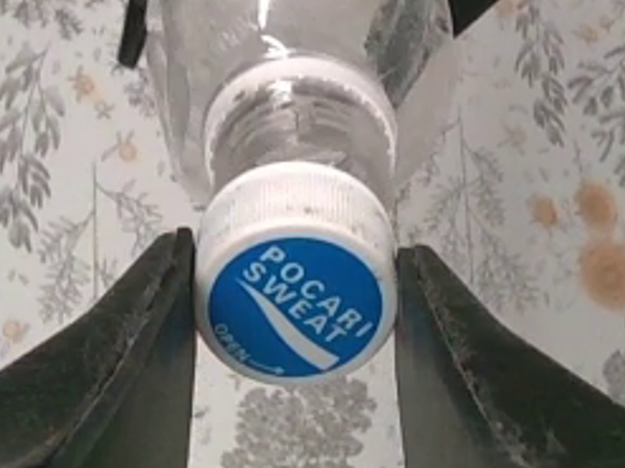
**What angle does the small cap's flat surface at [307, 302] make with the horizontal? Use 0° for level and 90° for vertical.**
48 degrees

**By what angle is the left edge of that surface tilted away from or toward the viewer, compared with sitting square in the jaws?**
4 degrees toward

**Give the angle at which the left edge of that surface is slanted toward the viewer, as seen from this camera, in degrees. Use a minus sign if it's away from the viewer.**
4

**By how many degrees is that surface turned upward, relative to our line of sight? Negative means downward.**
-33

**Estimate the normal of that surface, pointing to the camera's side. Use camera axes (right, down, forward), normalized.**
(0.06, 0.49, -0.87)

